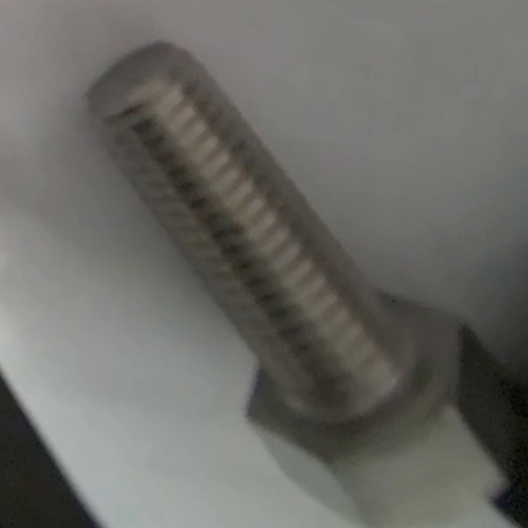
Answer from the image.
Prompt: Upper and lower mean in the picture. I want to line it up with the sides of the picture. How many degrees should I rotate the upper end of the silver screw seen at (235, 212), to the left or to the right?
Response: Turn it 35° to the right

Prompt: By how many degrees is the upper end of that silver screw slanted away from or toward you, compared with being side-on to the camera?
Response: 22° toward me

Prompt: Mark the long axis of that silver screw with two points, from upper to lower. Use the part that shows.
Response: (126, 57) and (373, 410)

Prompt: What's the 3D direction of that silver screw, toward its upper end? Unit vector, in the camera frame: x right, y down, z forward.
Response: (-0.49, -0.77, -0.40)

